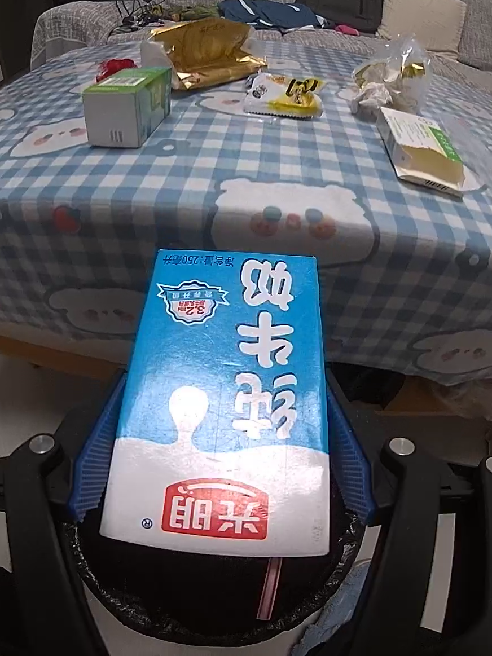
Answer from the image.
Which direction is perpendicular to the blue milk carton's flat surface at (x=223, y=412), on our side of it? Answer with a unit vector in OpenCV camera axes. [0.03, -0.53, -0.85]
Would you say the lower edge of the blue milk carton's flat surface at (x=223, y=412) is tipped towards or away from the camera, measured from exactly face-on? towards the camera
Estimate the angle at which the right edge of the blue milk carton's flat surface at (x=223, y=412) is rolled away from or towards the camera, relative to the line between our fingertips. 1° towards the camera
